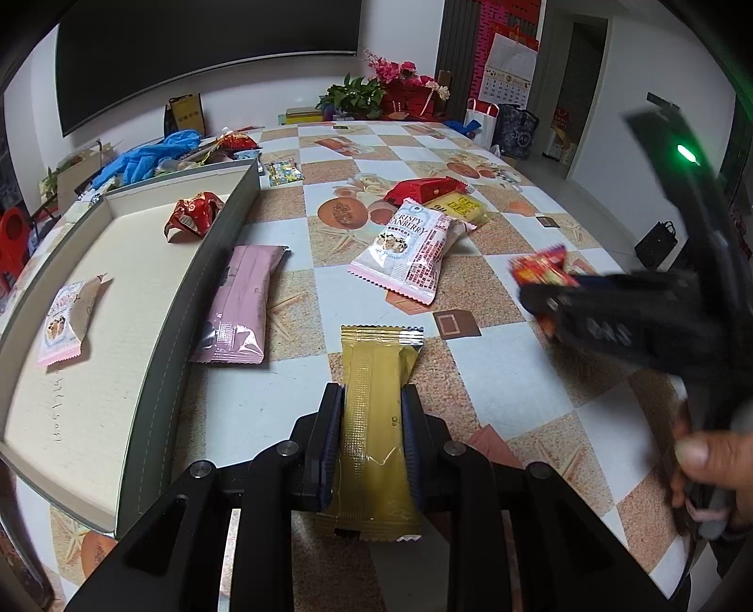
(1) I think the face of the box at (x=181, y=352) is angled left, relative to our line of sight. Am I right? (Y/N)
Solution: N
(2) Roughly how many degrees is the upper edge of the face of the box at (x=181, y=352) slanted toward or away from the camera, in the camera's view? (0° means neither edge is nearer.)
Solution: 4 deg toward
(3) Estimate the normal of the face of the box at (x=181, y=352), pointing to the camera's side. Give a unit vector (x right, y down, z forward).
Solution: (0.99, 0.03, 0.16)
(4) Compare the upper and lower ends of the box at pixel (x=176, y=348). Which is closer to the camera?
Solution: lower
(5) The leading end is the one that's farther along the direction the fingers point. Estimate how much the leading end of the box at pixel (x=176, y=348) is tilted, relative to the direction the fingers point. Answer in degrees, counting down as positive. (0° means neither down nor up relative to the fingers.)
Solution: -37
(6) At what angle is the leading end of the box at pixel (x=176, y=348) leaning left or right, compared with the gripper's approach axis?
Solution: 5 deg left
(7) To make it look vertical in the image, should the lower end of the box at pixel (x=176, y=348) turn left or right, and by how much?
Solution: turn it 17 deg right
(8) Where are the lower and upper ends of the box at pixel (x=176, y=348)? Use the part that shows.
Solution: (x=145, y=545) and (x=263, y=166)
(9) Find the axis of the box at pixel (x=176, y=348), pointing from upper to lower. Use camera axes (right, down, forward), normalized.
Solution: (0.08, 0.75, -0.65)
